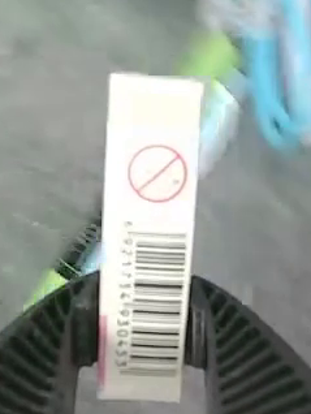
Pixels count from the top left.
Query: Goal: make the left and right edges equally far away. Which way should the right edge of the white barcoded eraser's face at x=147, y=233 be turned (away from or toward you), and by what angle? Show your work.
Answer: Normal (right, down, forward): (-0.05, 0.19, -0.98)
Result: Turn it away from me by 3°
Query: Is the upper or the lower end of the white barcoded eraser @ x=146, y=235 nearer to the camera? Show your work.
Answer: Ends: upper x=159, y=75; lower x=133, y=401
Axis, lower to upper (right, down, forward): (0.08, -0.98, -0.20)
Result: Upper
